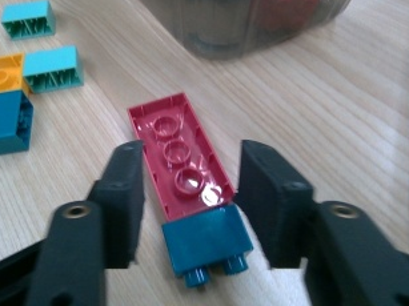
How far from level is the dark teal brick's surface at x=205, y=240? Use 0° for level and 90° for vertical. 3°.
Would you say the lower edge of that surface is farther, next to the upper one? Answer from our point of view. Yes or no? No.
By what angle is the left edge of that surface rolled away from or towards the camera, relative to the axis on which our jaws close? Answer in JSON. {"direction": "away", "degrees": 6}
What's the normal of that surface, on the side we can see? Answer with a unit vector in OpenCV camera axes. (0.01, -0.50, -0.87)
